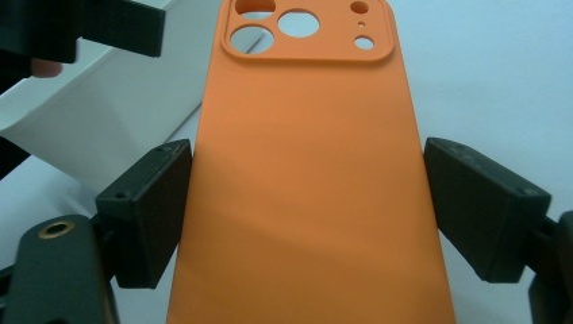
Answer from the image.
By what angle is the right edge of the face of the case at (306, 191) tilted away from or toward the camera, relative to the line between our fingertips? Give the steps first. Normal (right, down, forward): x=0.01, y=-0.41, z=-0.91
Line between the fingertips: x=1.00, y=0.01, z=0.01
Result: 0°
